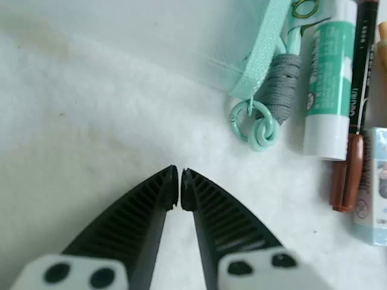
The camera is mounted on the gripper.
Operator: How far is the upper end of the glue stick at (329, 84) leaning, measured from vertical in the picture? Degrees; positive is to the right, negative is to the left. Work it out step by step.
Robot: Ends: upper (338, 0); lower (321, 158)
Result: 6
